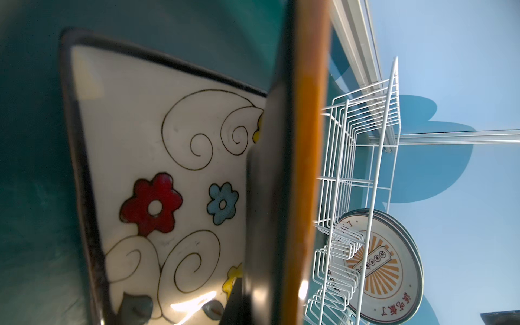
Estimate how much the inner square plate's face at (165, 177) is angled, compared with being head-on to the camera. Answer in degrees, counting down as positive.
6
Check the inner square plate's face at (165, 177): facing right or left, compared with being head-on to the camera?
right
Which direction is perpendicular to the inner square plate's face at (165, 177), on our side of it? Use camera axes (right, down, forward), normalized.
[0.80, 0.05, -0.60]
